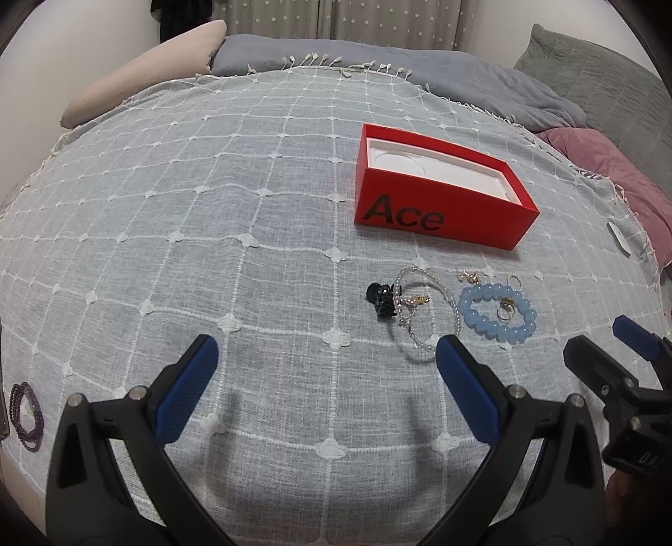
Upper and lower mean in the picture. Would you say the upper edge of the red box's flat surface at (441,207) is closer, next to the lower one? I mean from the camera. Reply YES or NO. YES
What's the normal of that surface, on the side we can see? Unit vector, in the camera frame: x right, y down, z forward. [-0.08, 0.81, -0.58]
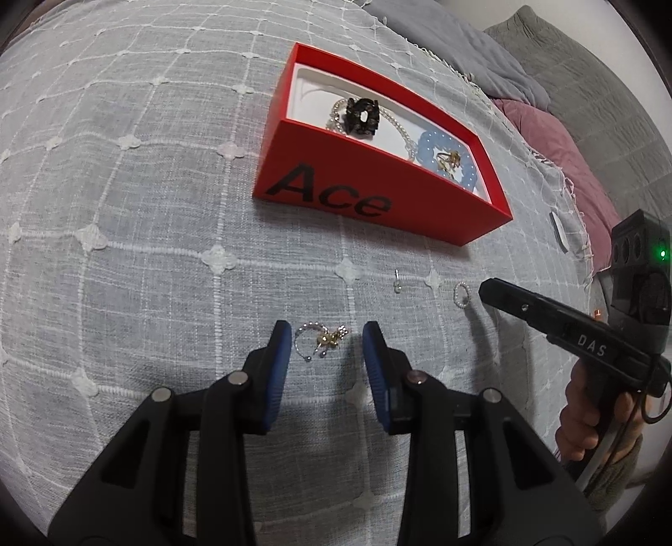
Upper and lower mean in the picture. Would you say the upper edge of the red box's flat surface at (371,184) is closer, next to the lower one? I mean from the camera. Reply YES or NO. YES
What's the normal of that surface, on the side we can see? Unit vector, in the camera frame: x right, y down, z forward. [0.03, 0.95, -0.32]
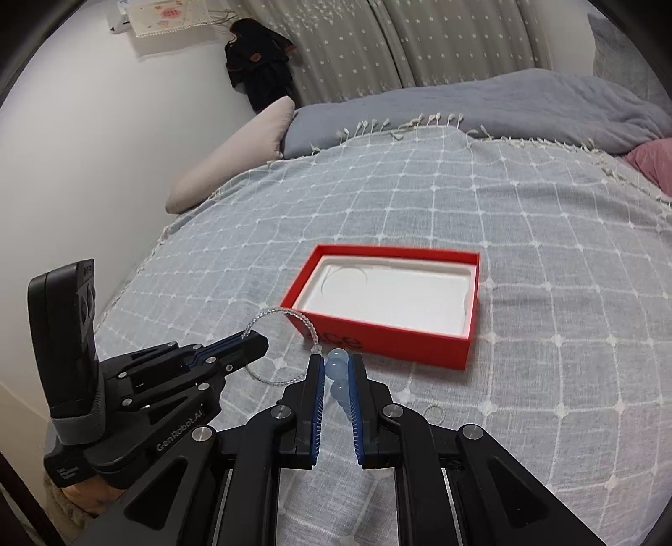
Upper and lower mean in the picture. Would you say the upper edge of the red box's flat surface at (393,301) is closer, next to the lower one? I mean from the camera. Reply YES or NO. NO
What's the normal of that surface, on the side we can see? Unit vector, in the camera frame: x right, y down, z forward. [-0.38, -0.64, -0.67]
